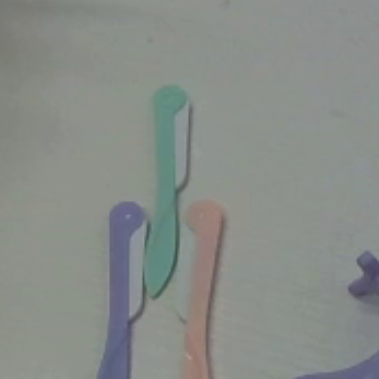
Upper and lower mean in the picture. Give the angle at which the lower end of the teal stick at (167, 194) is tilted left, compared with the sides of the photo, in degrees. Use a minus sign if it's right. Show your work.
Ends: lower (157, 297); upper (176, 86)
Result: 5
